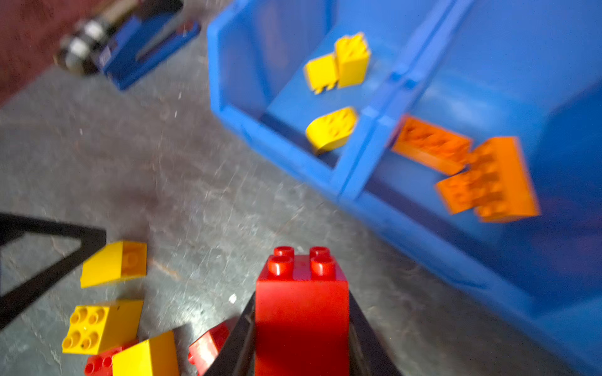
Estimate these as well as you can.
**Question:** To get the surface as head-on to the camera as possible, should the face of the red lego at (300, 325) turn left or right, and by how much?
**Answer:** 0 deg

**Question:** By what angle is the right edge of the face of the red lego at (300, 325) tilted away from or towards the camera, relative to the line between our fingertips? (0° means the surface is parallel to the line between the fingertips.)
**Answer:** 2 deg towards

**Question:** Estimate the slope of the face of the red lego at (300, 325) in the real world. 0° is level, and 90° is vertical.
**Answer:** 18 deg

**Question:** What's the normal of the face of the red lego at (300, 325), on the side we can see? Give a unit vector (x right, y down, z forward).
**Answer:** x=0.00, y=-0.02, z=-1.00

